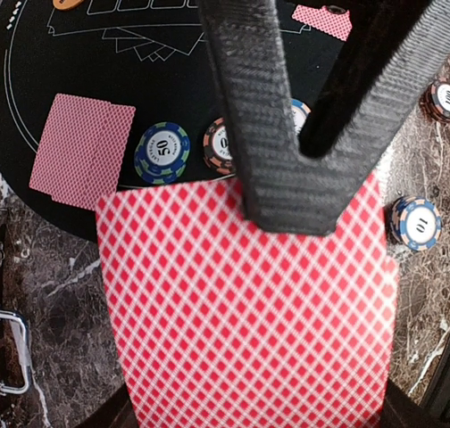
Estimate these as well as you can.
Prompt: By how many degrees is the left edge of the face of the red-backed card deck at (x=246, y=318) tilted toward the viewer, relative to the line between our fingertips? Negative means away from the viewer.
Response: -2

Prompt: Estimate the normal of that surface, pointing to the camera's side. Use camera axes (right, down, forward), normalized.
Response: (-0.13, 0.04, -0.99)

